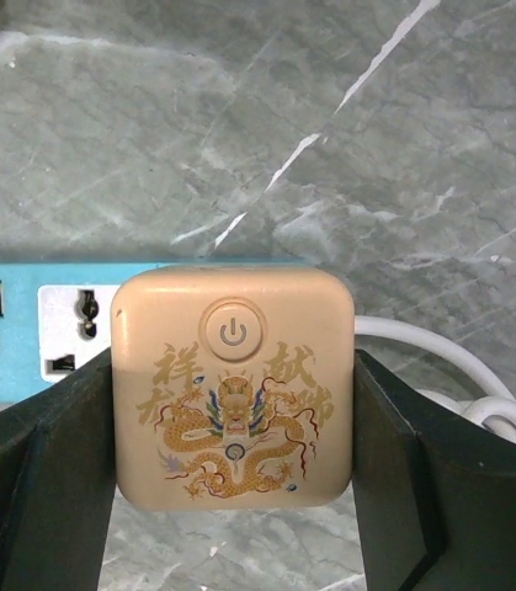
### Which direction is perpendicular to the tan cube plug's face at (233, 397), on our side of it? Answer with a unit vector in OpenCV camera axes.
(0.04, 0.08, -1.00)

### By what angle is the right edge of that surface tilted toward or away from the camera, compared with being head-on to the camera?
0 deg

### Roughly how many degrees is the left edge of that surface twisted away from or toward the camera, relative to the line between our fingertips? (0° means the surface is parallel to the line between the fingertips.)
3 deg toward

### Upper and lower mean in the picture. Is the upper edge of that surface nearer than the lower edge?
Yes

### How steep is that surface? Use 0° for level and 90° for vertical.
5 deg

